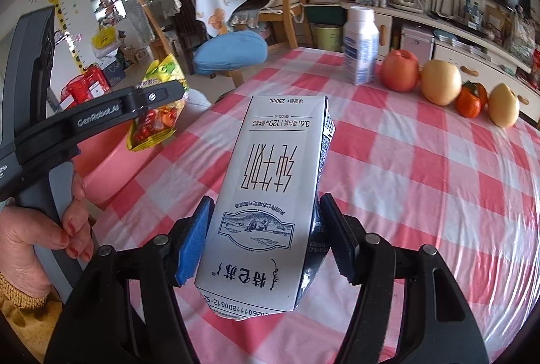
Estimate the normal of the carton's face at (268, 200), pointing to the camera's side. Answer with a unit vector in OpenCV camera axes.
x=-0.24, y=-0.40, z=-0.88
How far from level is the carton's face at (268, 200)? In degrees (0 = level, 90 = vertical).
10 degrees
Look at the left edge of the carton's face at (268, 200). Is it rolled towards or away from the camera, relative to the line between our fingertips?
away from the camera
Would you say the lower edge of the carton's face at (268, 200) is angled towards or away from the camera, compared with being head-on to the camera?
towards the camera
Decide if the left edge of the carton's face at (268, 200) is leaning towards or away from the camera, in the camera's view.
away from the camera
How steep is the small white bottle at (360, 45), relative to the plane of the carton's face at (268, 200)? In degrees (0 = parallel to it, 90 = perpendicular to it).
76 degrees
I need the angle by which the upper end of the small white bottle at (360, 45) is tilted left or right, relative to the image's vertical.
right by 1 degree
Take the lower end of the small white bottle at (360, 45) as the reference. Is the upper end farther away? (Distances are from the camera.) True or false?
false
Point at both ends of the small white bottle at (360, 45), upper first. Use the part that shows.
(360, 6) and (358, 85)
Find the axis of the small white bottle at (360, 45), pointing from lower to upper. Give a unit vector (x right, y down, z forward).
x=-0.14, y=-0.60, z=-0.78
